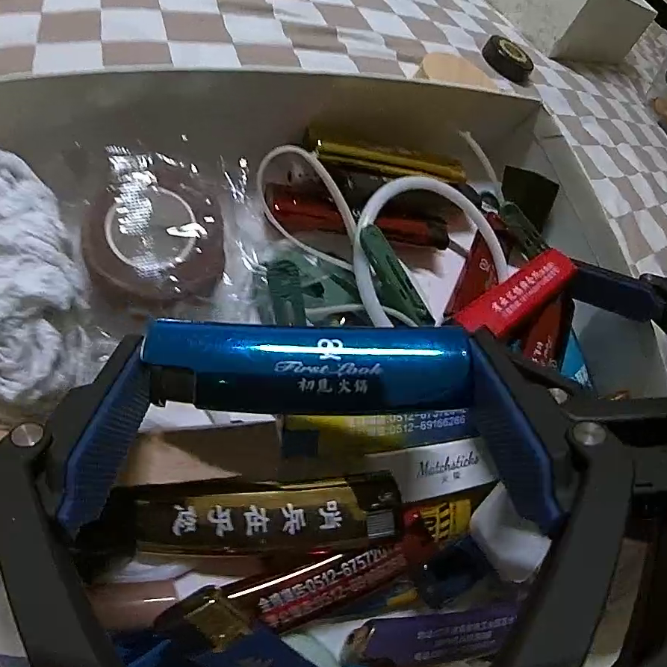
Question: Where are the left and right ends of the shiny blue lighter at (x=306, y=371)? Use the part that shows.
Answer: (x=141, y=359) and (x=471, y=369)

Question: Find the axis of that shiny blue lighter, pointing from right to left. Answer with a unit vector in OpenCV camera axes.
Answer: [-1.00, -0.02, -0.06]

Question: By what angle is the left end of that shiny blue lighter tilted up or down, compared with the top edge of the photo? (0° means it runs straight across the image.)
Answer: Up by 2°

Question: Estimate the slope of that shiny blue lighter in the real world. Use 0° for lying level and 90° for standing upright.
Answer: 17°

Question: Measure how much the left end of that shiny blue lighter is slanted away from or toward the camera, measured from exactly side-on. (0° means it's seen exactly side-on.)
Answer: Toward the camera by 1°

